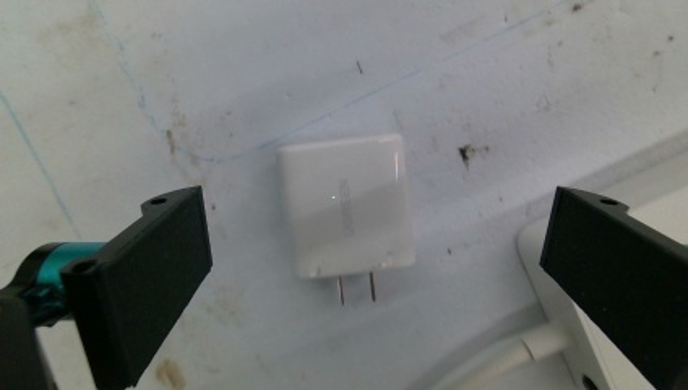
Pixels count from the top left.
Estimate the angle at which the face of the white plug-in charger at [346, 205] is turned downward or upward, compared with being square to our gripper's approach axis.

upward by 15°

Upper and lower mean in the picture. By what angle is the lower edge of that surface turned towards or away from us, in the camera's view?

away from us by 4°

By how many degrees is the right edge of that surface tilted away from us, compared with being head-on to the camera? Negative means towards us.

1

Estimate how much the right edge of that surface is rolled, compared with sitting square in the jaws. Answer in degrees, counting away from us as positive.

0

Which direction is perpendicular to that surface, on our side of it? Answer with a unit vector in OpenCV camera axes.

(0.01, 0.04, -1.00)

